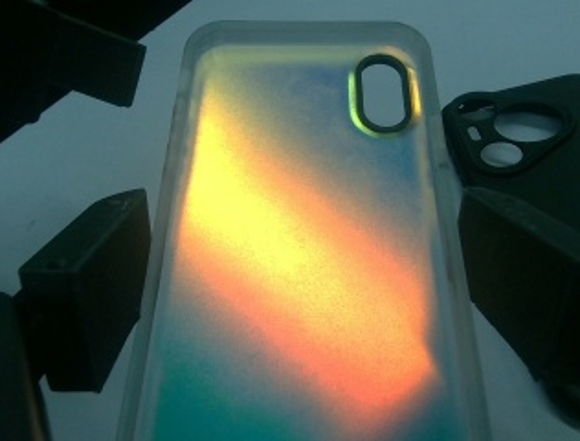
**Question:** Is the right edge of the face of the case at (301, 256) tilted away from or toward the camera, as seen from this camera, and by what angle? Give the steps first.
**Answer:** Normal (right, down, forward): [0.05, -0.42, -0.91]
Result: 4 degrees away from the camera

